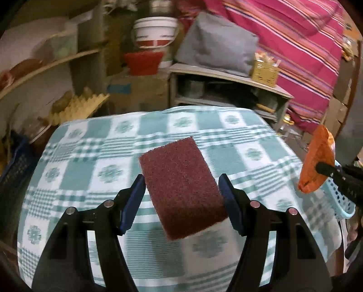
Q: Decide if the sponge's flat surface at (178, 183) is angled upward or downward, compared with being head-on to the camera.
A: upward
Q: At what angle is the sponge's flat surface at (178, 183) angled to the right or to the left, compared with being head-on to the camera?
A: to the left by 1 degree
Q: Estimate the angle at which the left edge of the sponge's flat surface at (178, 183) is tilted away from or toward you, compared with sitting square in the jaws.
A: away from me by 1 degree
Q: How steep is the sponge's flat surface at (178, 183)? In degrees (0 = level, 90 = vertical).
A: 8 degrees
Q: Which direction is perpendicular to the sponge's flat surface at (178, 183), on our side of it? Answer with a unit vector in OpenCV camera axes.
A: [0.00, -0.65, -0.76]
